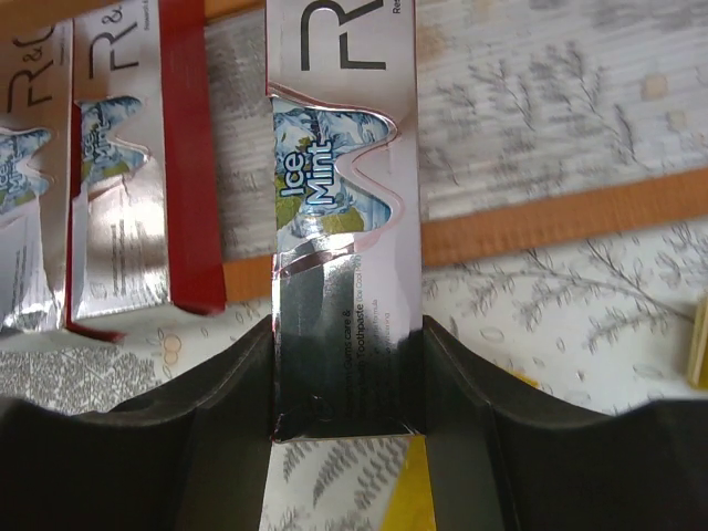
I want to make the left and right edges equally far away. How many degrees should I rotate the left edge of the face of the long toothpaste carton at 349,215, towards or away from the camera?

turn it 1 degree away from the camera

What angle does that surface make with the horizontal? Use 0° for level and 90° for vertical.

15 degrees

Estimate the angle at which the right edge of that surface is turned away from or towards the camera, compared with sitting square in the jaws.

2 degrees away from the camera

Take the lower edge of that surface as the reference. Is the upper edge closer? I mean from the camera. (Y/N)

N

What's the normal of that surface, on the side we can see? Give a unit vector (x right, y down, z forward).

[0.03, -0.08, -1.00]

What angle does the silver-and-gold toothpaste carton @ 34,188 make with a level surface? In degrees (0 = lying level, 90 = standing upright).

2 degrees

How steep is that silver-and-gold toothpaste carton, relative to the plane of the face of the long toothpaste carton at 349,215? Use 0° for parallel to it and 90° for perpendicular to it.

10 degrees

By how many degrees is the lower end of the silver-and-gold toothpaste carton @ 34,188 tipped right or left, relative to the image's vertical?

3 degrees left

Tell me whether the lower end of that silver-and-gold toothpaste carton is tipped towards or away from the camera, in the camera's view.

towards the camera

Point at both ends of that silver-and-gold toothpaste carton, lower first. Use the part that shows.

25,350 and 43,13

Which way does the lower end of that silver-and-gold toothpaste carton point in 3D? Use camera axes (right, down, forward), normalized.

[0.13, 0.96, -0.25]

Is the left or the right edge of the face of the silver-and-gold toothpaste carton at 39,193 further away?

the left edge

